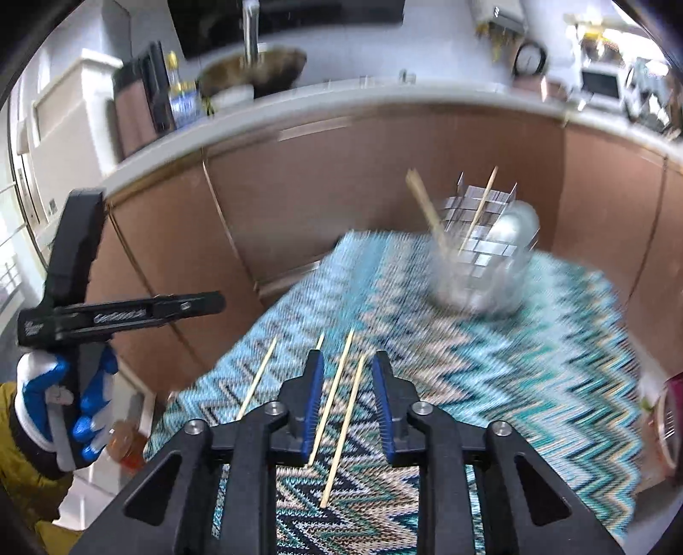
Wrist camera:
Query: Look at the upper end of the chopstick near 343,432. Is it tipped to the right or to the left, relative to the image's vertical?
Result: Right
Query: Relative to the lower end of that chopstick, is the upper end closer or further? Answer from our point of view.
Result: Further
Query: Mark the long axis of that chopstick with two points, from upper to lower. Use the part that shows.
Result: 363,353 and 322,508
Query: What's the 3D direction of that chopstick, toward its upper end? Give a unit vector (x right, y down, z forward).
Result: (0.24, -0.59, 0.77)
